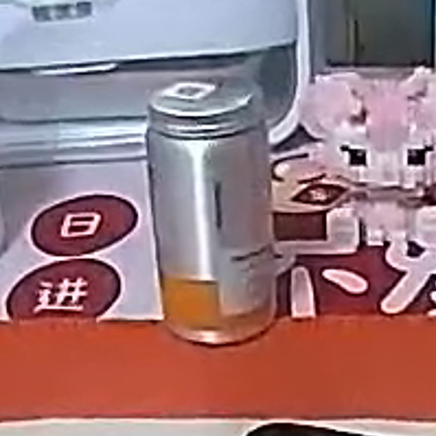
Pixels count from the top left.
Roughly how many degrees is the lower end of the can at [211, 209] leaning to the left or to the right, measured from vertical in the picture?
To the right by 5°
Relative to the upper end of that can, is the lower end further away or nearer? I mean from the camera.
Further away
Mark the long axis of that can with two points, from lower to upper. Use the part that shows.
[222, 344] and [201, 75]
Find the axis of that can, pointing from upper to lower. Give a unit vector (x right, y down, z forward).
x=0.07, y=0.92, z=0.38
